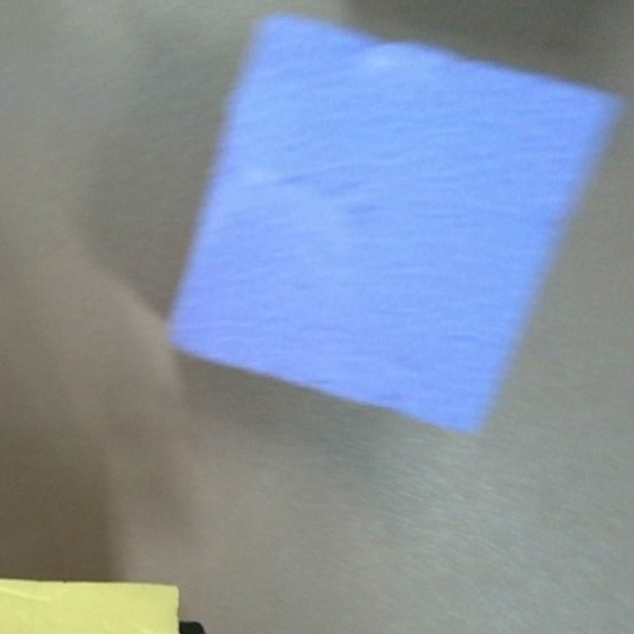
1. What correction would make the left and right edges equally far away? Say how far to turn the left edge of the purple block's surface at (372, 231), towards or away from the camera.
turn it 14 deg away from the camera
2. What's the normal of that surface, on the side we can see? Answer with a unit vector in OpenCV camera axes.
x=0.17, y=0.06, z=-0.98
